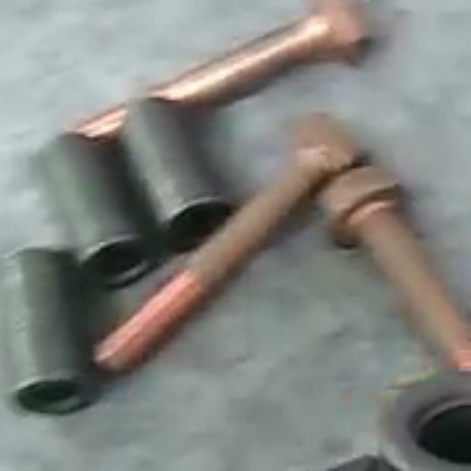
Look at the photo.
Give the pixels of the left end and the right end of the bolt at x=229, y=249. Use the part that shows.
x=104, y=369 and x=348, y=135
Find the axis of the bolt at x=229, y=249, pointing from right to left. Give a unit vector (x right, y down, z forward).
[-0.71, 0.70, 0.04]
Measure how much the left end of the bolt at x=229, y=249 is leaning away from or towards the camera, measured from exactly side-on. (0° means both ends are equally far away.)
Away by 3 degrees.
